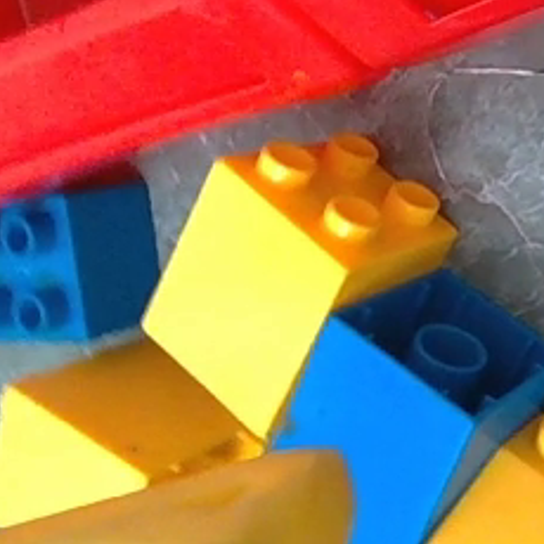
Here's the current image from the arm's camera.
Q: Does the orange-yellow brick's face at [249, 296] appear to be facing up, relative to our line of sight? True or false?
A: False.
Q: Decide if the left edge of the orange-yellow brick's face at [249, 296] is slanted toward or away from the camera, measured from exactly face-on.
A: Away.
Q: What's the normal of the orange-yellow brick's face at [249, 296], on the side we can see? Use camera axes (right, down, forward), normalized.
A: x=-0.69, y=0.23, z=-0.69
